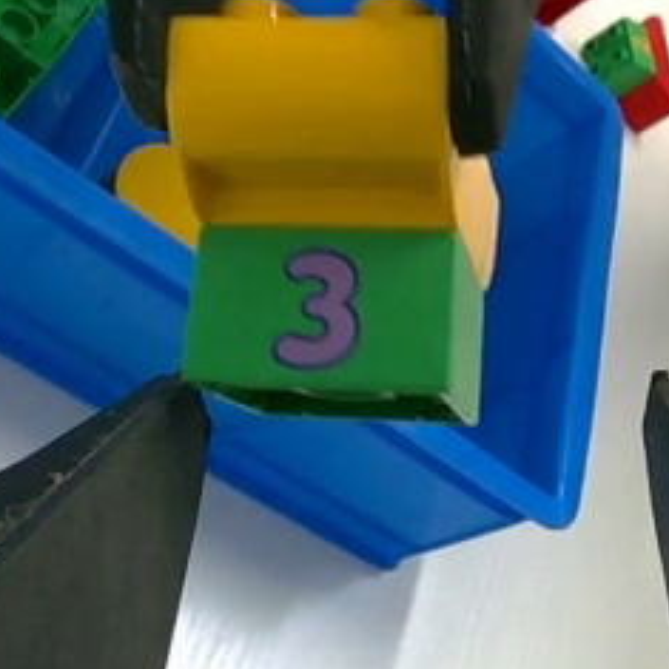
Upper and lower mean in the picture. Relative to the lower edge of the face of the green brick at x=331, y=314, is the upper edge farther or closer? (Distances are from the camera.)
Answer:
farther
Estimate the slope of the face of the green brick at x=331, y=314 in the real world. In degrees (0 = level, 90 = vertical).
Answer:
52°
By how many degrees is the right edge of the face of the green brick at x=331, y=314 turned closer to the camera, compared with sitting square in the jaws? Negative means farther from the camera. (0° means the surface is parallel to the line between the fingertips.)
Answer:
6
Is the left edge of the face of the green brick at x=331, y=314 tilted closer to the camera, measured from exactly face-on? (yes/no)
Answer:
no
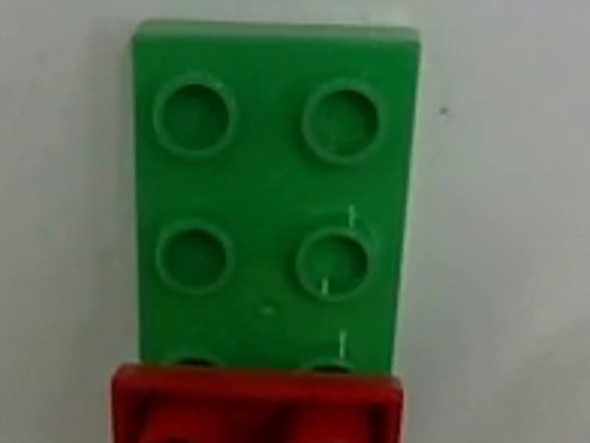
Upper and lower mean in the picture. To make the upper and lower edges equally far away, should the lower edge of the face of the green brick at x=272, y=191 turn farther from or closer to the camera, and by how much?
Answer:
turn it 13° closer to the camera
